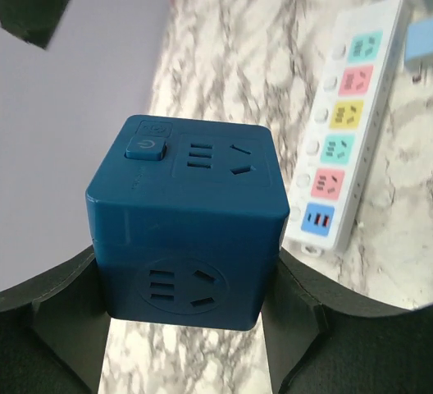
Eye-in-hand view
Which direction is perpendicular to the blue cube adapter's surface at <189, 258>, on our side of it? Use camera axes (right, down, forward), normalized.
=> [-0.02, 0.57, -0.82]
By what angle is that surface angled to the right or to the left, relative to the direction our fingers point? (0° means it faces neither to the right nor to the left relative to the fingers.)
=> left by 3°
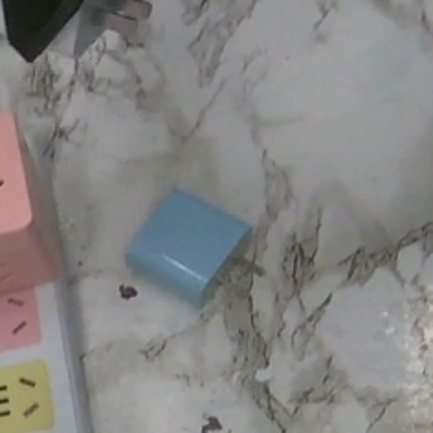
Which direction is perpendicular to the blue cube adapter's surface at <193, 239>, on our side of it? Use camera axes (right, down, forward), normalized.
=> [-0.01, -0.41, -0.91]
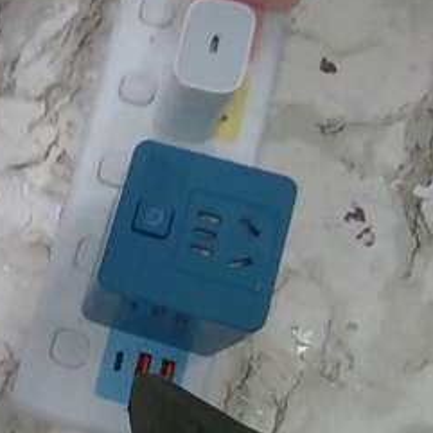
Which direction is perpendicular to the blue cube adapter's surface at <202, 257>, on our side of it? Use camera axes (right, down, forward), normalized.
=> [0.25, -0.31, -0.92]
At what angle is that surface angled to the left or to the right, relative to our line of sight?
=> right by 14°
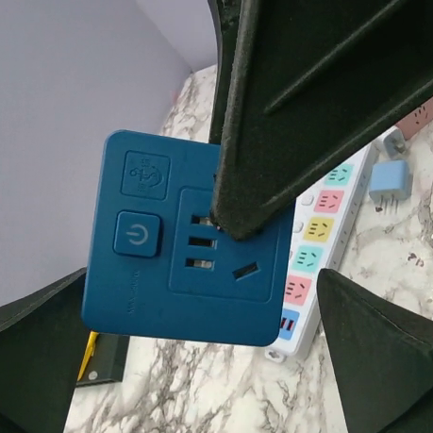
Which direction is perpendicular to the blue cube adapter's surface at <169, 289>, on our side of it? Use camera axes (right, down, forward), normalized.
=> [0.12, 0.00, -0.99]
